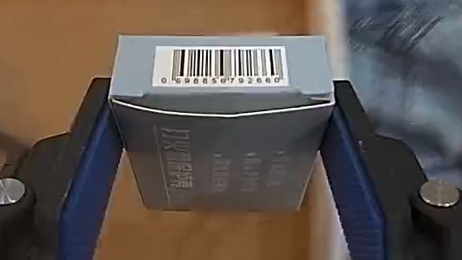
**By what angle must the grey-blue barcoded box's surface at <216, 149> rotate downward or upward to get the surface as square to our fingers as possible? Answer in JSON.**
{"turn": "up", "degrees": 22}

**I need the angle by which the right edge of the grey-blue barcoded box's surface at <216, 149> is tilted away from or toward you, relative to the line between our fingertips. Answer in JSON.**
{"direction": "toward", "degrees": 2}

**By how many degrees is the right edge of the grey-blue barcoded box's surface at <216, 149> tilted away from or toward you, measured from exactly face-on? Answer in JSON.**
{"direction": "toward", "degrees": 3}

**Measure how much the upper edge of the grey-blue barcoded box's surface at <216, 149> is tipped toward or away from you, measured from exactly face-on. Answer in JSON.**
{"direction": "toward", "degrees": 57}

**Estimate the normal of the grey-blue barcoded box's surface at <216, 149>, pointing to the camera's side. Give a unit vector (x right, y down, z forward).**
[-0.01, 0.82, -0.57]

